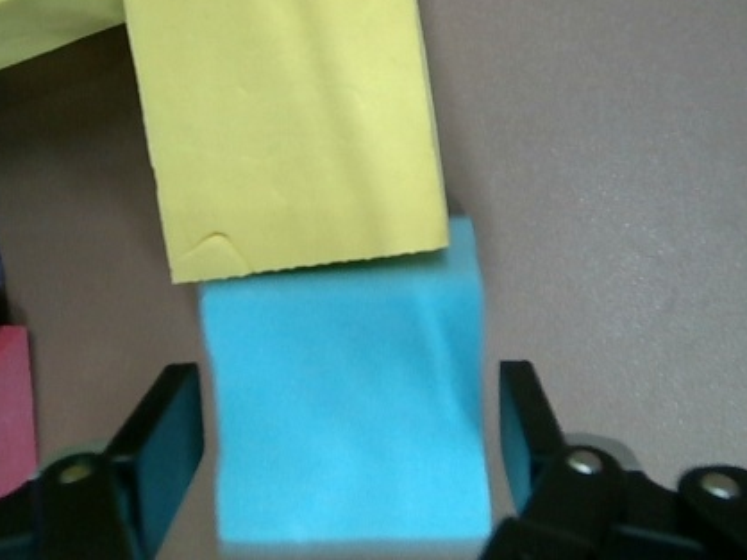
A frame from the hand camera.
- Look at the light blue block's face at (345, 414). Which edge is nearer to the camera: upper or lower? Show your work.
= Normal (right, down, forward): x=-0.09, y=0.28, z=-0.96
Result: The upper edge
